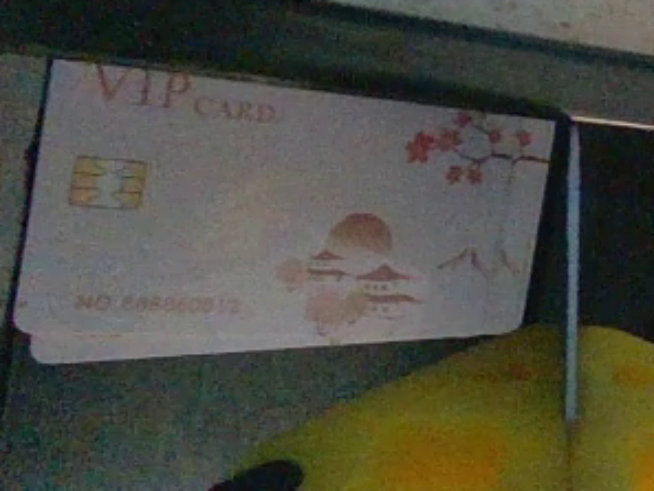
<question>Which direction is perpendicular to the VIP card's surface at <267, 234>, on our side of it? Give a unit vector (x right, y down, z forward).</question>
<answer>[0.15, 0.29, -0.95]</answer>
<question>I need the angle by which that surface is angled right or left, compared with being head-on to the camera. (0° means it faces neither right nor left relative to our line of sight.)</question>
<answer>5° right.</answer>
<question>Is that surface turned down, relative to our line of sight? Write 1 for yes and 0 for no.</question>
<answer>1</answer>
